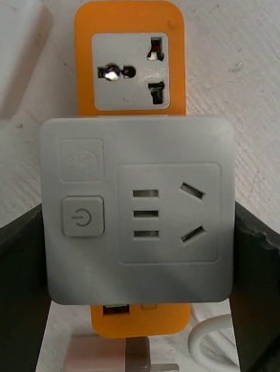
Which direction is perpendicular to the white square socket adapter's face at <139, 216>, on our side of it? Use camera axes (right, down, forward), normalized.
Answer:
(-0.04, 0.15, -0.99)
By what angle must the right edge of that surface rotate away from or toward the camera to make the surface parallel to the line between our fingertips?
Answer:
Turn it toward the camera by 1°
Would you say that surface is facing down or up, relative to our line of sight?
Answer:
Down
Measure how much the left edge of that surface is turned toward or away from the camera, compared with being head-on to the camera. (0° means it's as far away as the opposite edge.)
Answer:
Away by 2°
